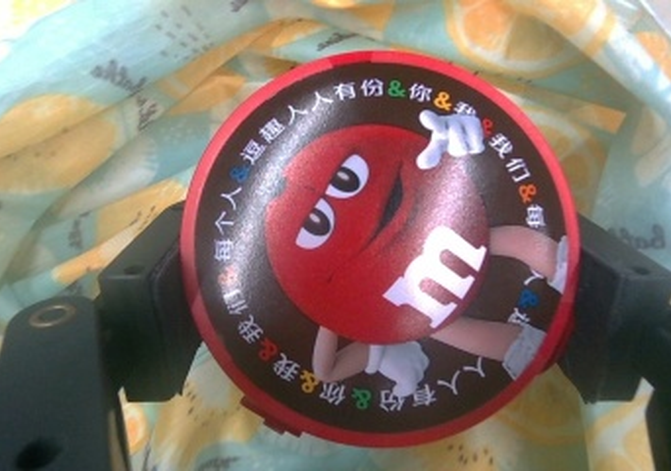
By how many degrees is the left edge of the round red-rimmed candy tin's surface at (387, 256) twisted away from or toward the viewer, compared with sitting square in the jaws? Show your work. Normal (right, down, forward): (-0.03, -0.02, -1.00)
Line between the fingertips: (1.00, 0.00, 0.00)
Result: 2° away
